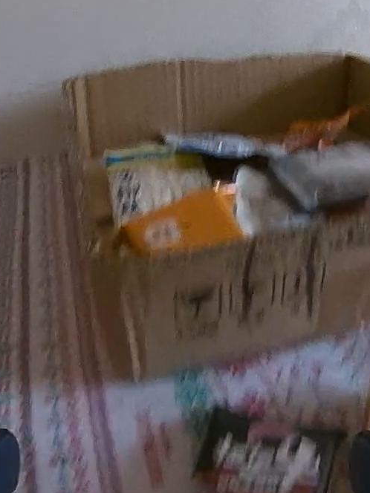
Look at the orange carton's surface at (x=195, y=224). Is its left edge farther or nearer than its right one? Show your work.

Normal (right, down, forward): (-0.16, -0.72, -0.67)
Result: farther

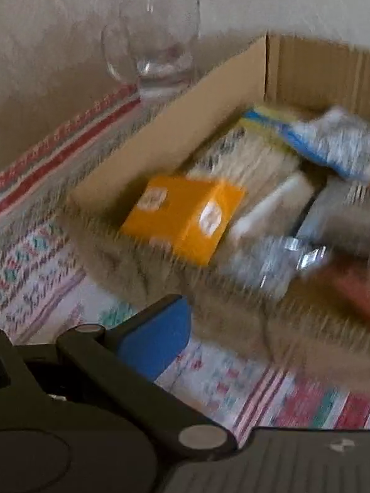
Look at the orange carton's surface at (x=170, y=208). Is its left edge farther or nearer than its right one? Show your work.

Normal (right, down, forward): (-0.32, -0.64, -0.70)
Result: farther

